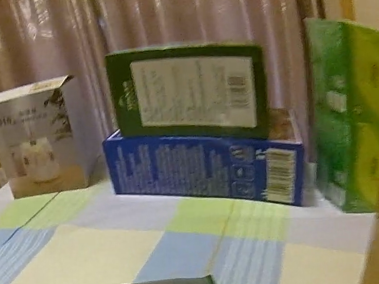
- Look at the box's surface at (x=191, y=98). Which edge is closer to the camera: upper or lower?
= the upper edge
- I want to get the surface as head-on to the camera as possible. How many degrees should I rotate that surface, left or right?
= turn it 10 deg right
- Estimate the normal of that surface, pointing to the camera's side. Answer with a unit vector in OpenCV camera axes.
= x=-0.19, y=0.31, z=-0.93
